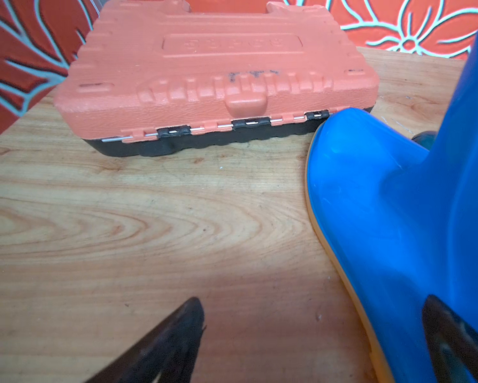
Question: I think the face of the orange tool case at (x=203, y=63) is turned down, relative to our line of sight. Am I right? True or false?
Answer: false

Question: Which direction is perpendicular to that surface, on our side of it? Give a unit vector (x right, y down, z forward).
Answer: (-0.16, -0.56, -0.82)

